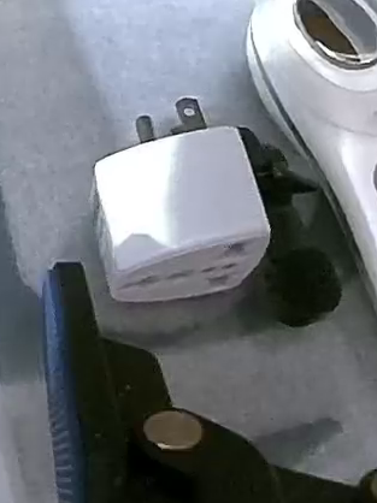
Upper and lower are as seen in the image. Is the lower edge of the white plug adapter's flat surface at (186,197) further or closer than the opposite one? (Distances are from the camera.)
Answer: closer
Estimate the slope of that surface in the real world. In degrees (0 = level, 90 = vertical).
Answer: 12°
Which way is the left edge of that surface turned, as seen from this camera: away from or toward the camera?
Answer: toward
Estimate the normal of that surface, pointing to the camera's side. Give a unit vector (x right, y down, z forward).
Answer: x=0.15, y=-0.32, z=-0.93
